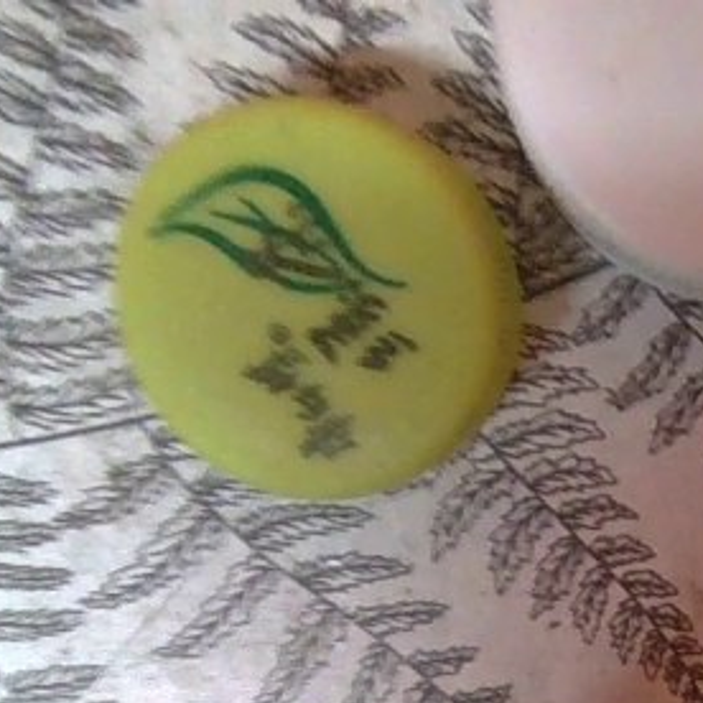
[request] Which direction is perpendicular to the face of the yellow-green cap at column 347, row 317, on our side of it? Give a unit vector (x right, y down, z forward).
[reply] [-0.28, 0.05, -0.96]
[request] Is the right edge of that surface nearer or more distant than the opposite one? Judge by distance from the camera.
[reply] Nearer
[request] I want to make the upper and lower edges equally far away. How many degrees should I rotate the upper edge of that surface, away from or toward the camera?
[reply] Turn it 1° away from the camera
